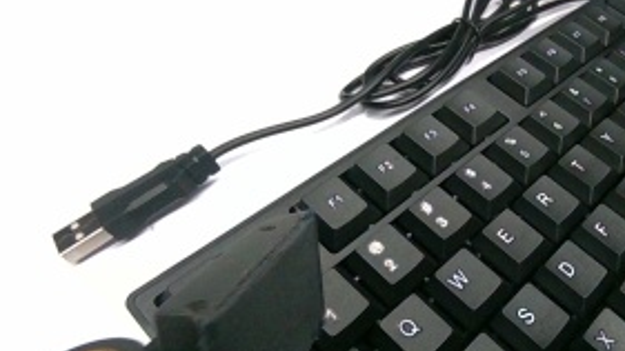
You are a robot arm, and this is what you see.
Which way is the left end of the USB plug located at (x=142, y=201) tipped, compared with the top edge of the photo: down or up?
down
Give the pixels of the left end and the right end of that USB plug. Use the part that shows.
(x=61, y=254) and (x=211, y=155)
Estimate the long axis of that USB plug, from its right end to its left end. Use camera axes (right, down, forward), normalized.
x=-0.76, y=0.60, z=-0.23
